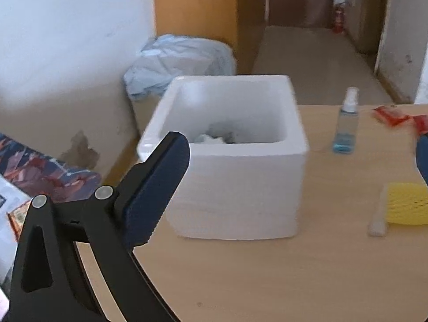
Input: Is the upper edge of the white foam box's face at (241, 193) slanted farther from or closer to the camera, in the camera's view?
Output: Closer
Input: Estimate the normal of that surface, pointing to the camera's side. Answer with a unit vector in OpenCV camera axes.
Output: x=-0.11, y=0.68, z=-0.72
